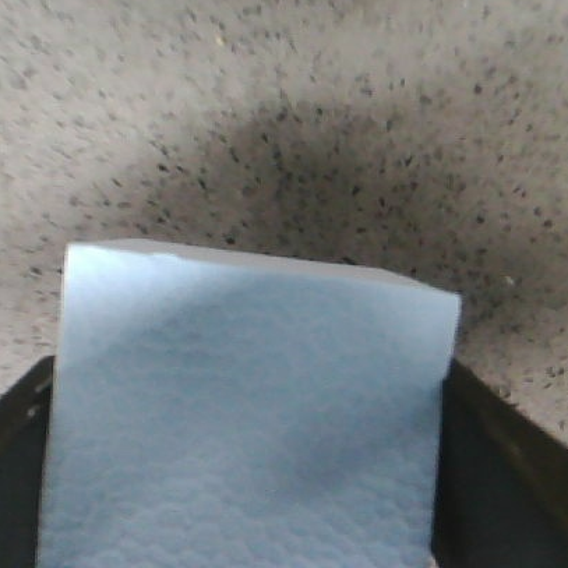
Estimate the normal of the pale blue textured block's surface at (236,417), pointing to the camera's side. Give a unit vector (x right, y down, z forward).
[0.11, 0.07, -0.99]
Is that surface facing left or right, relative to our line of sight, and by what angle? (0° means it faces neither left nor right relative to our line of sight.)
2° right
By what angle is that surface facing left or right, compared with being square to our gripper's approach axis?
4° right
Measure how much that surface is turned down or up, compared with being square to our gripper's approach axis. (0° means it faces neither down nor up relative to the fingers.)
22° up
